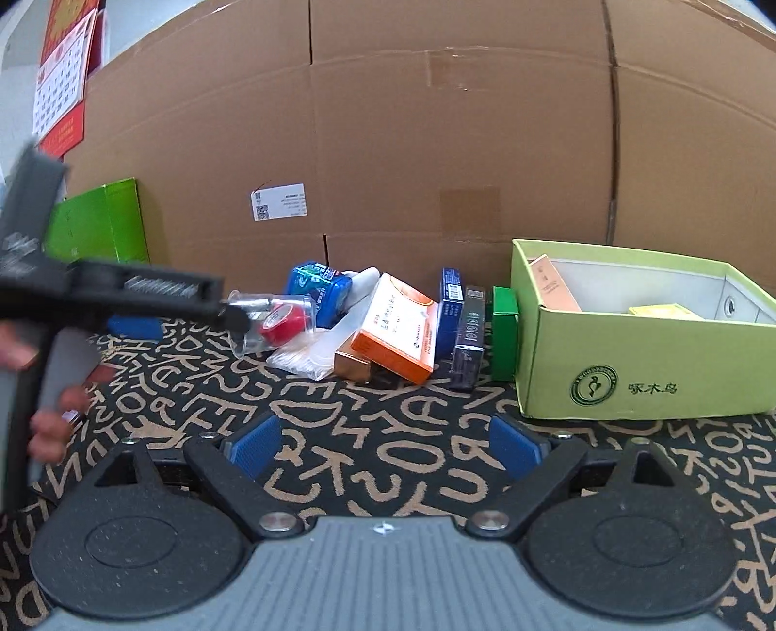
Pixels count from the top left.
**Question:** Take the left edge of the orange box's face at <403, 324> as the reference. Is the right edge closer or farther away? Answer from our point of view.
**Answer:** Farther away

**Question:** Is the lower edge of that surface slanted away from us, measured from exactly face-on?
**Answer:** No

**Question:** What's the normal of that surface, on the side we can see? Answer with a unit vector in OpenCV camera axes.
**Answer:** x=0.50, y=-0.71, z=-0.50

